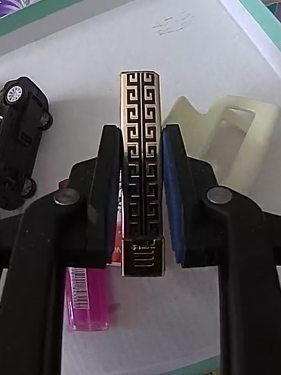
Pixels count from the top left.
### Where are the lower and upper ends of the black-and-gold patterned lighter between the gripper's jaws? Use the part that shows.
x=143, y=277 and x=137, y=70

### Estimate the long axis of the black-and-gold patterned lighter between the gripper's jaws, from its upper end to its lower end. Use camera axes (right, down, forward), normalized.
[0.03, 0.99, -0.10]

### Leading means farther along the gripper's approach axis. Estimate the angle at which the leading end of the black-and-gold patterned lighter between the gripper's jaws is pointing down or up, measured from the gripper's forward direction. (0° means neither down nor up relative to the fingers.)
45 degrees up

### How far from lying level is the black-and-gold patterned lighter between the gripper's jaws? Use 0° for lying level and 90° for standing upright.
8 degrees

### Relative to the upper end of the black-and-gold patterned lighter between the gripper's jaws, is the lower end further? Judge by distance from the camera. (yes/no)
No

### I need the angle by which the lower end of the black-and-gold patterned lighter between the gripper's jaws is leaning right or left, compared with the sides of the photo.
1 degree right

